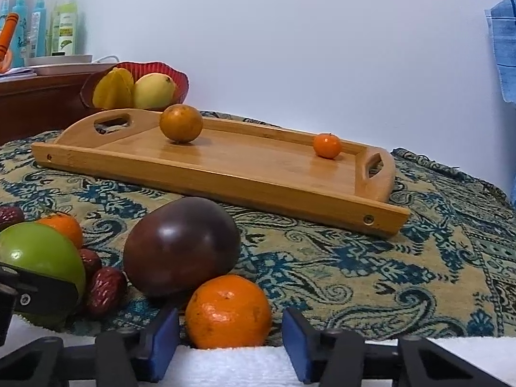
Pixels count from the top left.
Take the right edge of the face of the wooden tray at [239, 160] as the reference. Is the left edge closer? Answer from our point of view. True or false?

True

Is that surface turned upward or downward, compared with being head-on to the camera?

Upward

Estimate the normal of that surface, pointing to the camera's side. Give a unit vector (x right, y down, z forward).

x=0.12, y=-0.93, z=-0.34

